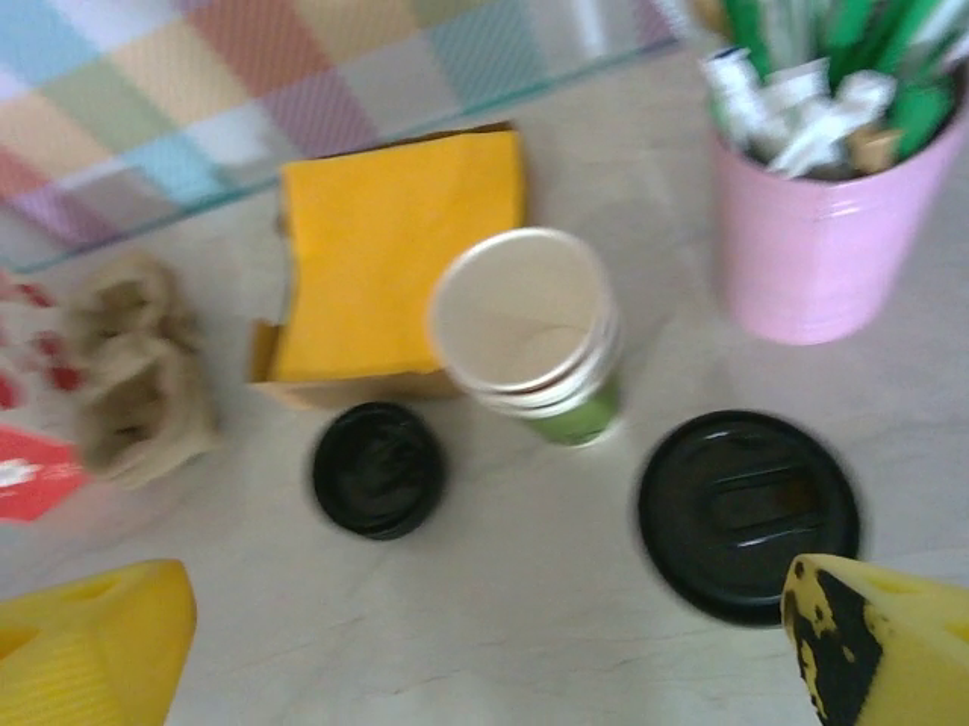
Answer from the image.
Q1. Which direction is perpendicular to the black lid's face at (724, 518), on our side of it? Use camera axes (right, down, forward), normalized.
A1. [-0.38, -0.34, -0.86]

